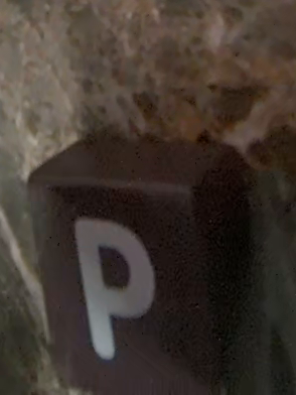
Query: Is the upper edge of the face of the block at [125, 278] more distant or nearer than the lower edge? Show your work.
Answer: Normal (right, down, forward): x=-0.50, y=0.43, z=-0.76
Result: Nearer.
